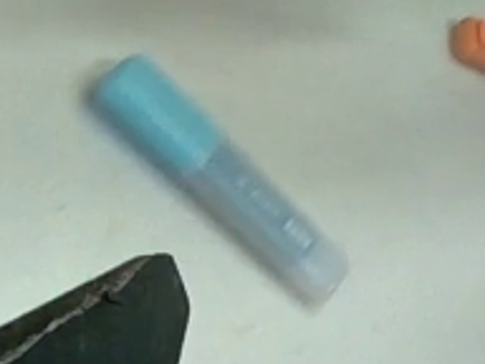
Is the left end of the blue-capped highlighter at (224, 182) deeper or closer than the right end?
closer
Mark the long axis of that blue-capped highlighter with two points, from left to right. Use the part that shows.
(109, 70) and (334, 289)
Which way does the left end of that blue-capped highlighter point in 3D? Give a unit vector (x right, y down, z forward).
x=-0.69, y=-0.69, z=-0.23
